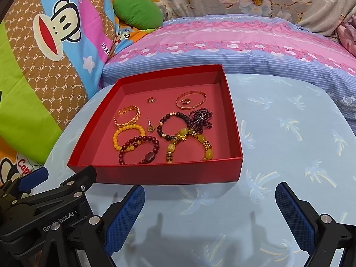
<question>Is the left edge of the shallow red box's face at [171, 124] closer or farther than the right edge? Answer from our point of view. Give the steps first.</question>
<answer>Normal (right, down, forward): (-0.20, -0.68, -0.70)
Result: Farther.</answer>
